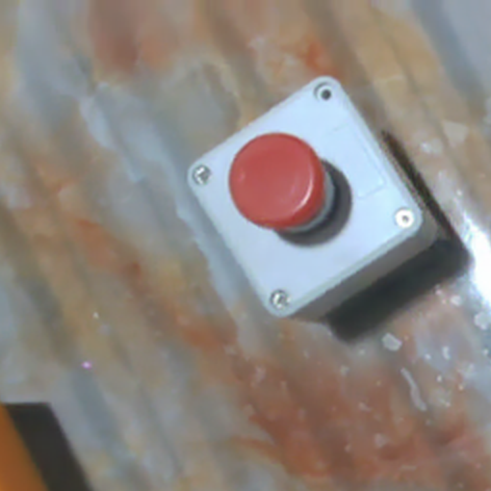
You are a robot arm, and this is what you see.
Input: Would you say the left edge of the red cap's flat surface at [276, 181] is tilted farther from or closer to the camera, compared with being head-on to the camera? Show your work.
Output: Normal (right, down, forward): (-0.38, -0.13, -0.92)
Result: Farther.
